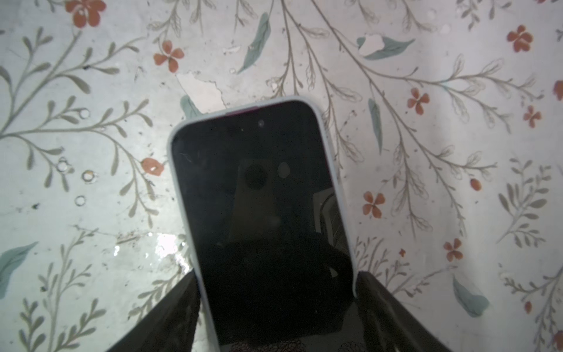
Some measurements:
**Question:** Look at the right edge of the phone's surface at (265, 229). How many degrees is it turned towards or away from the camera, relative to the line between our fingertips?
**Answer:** 4° away from the camera.

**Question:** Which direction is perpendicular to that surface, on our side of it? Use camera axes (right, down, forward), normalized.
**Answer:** (0.10, 0.02, -1.00)

